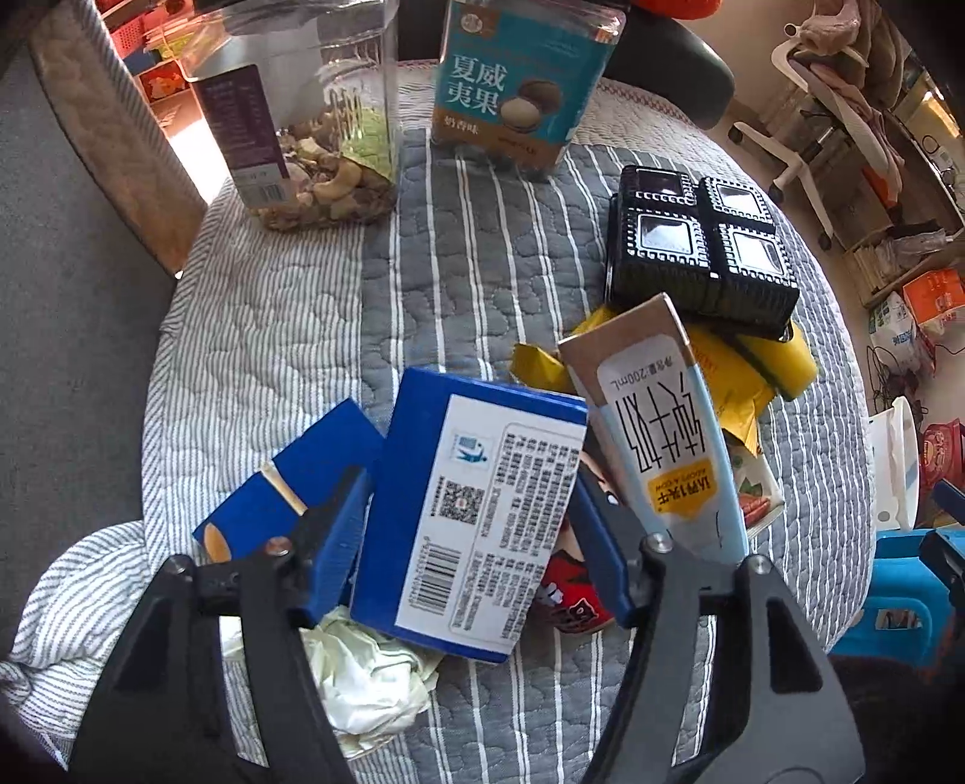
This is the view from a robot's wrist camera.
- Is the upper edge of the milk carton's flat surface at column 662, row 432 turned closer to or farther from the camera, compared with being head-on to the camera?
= Closer.
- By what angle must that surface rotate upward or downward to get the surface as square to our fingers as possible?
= Turn it down by 11 degrees.
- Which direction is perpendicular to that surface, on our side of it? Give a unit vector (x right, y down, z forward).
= x=-0.41, y=0.10, z=-0.91
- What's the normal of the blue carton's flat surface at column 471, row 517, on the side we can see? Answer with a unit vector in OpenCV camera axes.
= x=-0.10, y=-0.05, z=-0.99
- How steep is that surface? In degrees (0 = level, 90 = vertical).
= 20 degrees.
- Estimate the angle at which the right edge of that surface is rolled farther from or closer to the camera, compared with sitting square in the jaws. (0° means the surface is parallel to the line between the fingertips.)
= Closer by 9 degrees.
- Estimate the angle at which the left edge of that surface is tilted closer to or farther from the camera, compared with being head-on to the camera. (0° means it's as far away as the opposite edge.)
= Farther by 8 degrees.
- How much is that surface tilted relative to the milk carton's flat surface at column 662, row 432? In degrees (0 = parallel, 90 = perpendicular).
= 21 degrees.
